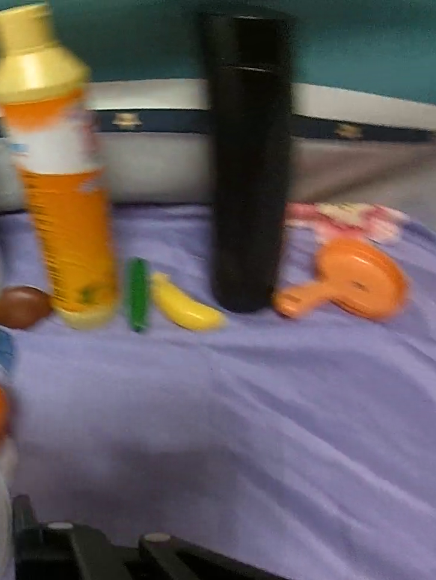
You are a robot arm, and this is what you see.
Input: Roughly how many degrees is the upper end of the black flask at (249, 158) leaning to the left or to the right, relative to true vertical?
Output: To the left by 1 degree.
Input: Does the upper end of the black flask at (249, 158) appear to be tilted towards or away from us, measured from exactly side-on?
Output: Towards us.
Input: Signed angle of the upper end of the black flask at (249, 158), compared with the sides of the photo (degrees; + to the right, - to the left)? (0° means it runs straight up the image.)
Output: 1
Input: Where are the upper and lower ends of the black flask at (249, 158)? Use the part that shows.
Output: (241, 6) and (236, 312)
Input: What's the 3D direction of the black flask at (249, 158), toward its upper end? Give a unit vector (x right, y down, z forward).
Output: [0.09, -0.76, -0.64]
